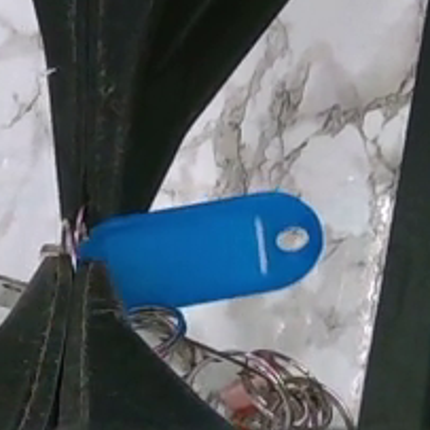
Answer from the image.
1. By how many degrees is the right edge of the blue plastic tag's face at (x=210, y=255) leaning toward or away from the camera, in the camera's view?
7° away from the camera
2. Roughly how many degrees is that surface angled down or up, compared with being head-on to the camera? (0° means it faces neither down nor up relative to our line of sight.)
21° down
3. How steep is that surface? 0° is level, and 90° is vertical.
38°
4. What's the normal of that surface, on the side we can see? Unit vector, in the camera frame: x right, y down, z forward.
[0.11, 0.31, -0.94]
